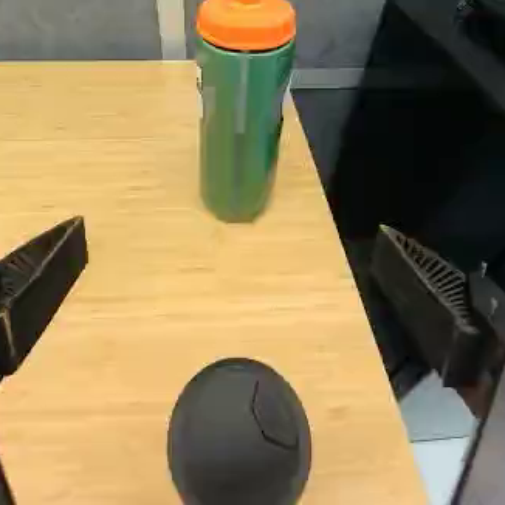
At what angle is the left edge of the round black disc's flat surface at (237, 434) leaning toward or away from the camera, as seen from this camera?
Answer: Toward the camera by 2°.
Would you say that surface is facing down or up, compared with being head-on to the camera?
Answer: Up.
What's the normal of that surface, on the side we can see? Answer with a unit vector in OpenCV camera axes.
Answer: (0.07, -0.55, -0.83)
